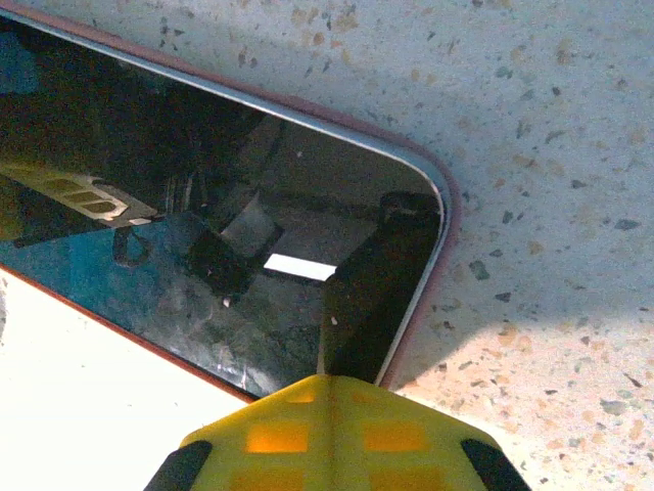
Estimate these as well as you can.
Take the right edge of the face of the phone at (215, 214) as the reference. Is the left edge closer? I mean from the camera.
no
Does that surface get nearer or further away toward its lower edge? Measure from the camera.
further away
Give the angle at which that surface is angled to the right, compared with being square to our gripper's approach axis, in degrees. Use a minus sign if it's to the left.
-18
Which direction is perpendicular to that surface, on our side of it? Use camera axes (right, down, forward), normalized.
(-0.32, 0.27, -0.91)
